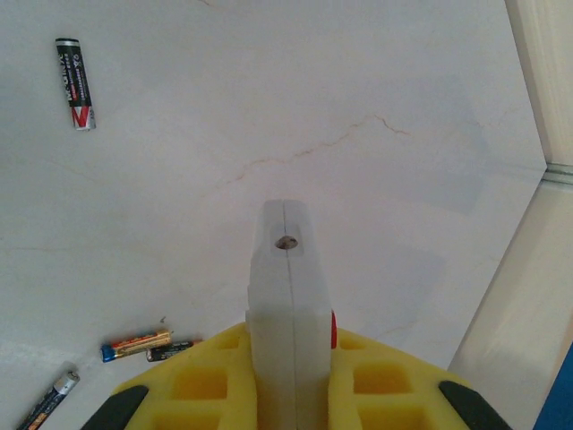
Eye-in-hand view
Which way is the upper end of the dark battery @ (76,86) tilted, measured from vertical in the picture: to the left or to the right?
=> left
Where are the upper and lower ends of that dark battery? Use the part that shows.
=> (66,38) and (86,130)
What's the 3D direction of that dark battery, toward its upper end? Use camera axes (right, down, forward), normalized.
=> [-0.03, -0.94, -0.33]
